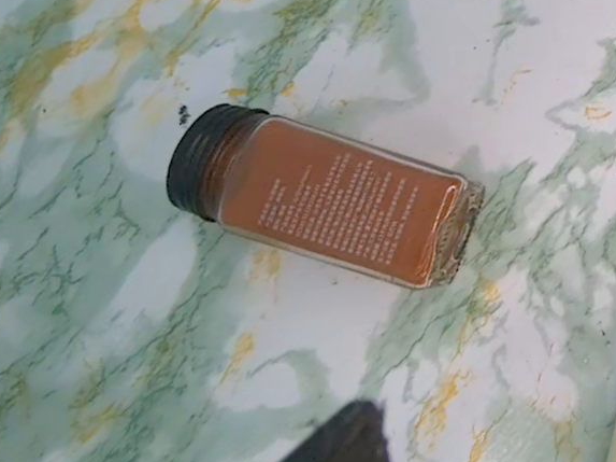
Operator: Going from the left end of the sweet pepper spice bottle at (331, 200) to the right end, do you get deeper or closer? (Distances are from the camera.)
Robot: Closer
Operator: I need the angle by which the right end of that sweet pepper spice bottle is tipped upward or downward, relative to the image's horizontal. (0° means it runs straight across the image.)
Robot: 20° down
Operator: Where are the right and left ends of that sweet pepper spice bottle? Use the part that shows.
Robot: (464, 249) and (178, 143)
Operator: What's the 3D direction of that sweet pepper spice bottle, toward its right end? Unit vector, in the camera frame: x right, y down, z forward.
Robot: x=0.84, y=0.37, z=-0.40
